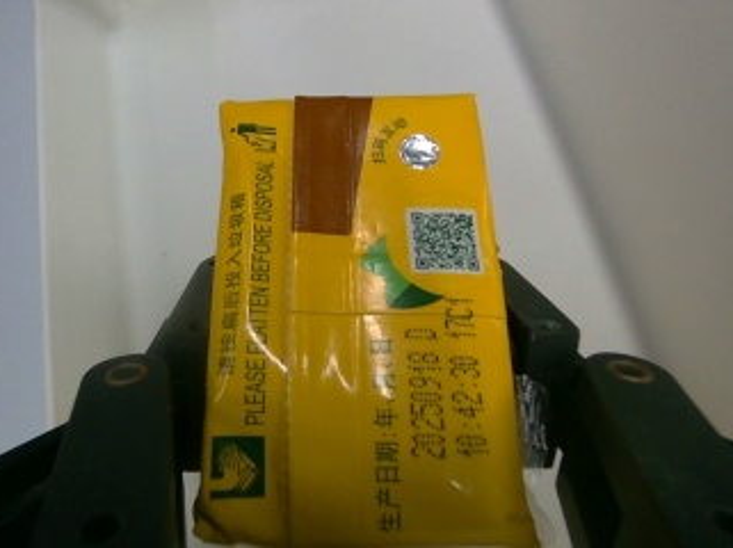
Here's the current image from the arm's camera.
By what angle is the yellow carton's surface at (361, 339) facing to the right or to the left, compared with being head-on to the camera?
2° right
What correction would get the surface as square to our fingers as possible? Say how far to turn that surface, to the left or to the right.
Turn it 4° right
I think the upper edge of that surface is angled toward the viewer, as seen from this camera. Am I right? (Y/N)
N
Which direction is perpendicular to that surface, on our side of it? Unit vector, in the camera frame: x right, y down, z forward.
[0.04, -0.32, -0.95]
